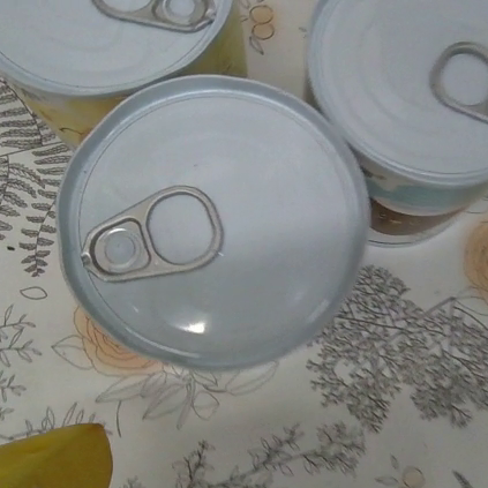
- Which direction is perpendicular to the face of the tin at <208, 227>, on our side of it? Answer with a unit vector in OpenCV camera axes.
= [-0.06, -0.21, -0.98]
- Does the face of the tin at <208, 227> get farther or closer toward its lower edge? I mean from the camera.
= closer
